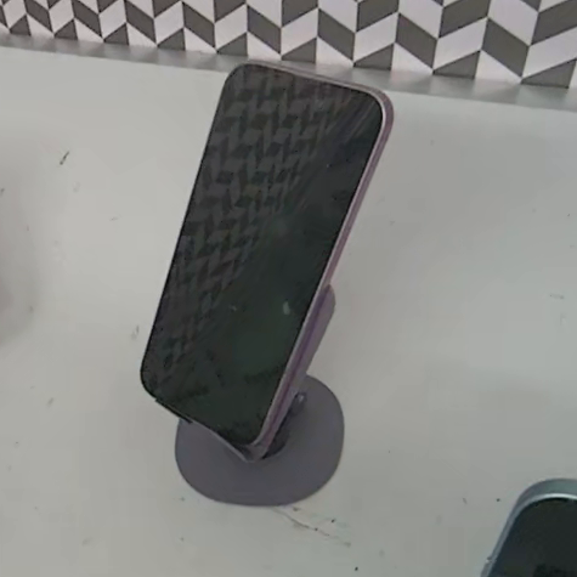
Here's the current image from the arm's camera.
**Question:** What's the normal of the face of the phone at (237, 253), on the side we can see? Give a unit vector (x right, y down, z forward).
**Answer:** (-0.47, 0.17, -0.86)

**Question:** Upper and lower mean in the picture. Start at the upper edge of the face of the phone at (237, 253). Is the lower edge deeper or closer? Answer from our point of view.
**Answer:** deeper

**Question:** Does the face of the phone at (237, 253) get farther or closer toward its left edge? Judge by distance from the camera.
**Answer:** farther

